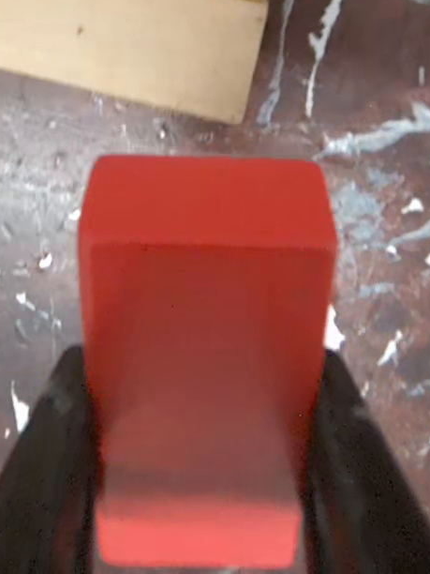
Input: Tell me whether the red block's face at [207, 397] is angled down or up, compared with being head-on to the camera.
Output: Down.
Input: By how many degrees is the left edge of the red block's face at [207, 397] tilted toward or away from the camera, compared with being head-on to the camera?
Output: Away by 1 deg.
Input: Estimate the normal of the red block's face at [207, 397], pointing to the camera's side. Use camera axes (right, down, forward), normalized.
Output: (0.00, 0.67, -0.74)
